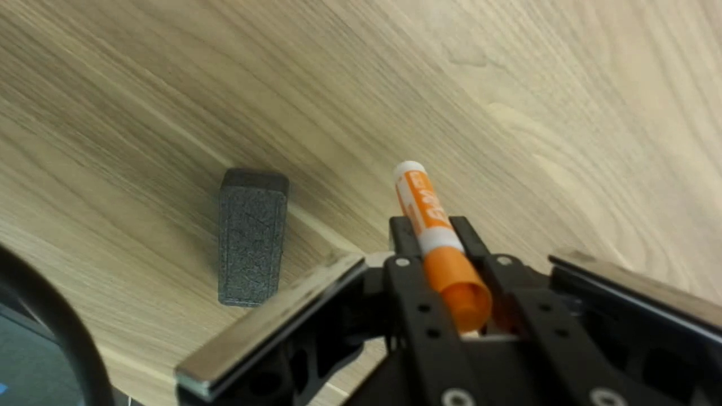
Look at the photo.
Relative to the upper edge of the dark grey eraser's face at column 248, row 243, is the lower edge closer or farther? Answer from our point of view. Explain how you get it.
Normal (right, down, forward): (0.06, 0.53, -0.85)
Result: farther
